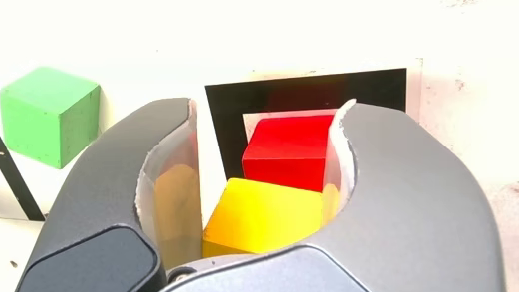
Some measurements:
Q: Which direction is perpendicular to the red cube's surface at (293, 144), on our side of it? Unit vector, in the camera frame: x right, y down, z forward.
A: x=-0.12, y=-0.86, z=-0.50
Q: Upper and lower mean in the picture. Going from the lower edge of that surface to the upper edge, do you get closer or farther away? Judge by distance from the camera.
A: farther away
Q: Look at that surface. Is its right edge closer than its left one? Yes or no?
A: yes
